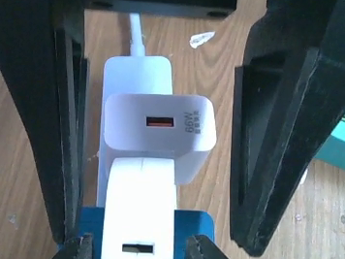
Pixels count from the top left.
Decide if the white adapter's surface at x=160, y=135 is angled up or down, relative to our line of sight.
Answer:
up
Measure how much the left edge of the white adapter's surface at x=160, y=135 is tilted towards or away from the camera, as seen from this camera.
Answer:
6° towards the camera
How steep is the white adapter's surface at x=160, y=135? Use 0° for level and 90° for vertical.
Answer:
3°
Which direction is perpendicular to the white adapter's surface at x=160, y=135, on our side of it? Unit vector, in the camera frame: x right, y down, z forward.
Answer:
[0.12, -0.42, -0.90]
